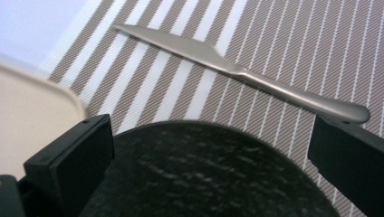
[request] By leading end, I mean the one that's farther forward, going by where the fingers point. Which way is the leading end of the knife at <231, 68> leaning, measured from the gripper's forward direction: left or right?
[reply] Left
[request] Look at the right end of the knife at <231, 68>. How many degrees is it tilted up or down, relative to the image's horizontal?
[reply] Down by 23°
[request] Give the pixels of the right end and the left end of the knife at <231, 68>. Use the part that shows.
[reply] <364, 125> and <114, 18>
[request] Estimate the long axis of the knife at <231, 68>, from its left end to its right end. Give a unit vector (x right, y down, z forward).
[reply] (0.89, 0.42, -0.15)
